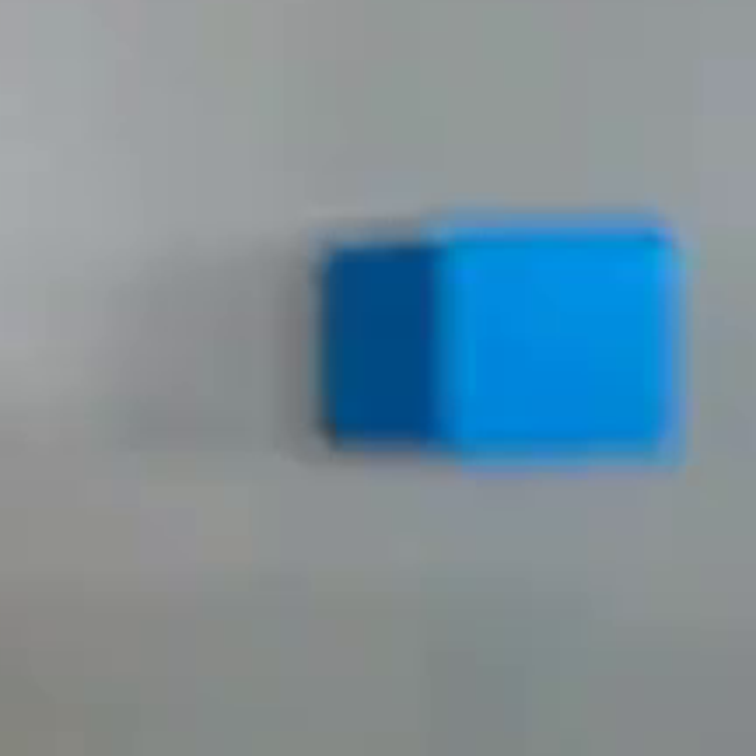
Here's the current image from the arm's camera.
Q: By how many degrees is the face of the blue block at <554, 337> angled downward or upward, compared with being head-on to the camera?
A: 1° downward
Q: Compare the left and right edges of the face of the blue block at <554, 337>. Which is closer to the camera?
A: the left edge
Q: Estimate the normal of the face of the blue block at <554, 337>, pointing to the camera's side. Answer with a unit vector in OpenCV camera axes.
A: (0.50, 0.04, -0.87)
